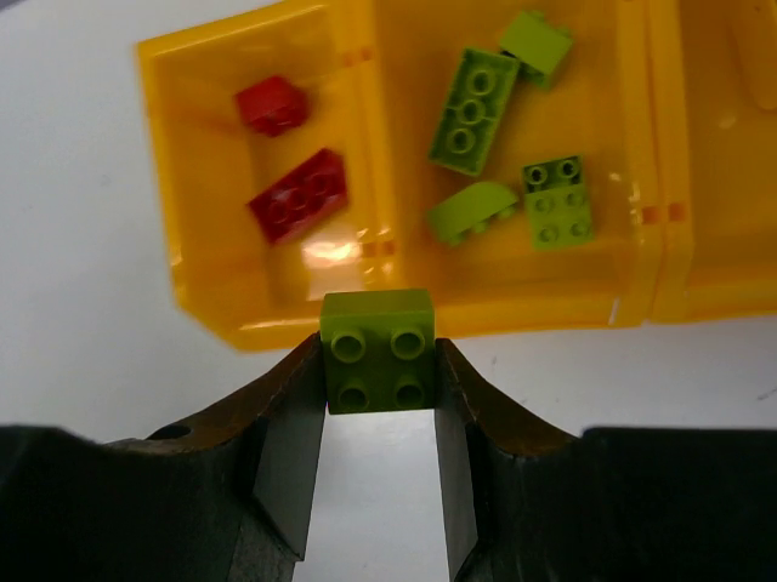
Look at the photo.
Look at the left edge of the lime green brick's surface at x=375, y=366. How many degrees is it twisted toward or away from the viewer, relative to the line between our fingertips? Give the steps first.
Normal (right, down, forward): (0.02, 0.31, -0.95)
Line between the fingertips: (1.00, 0.00, -0.03)
Result: 3° toward
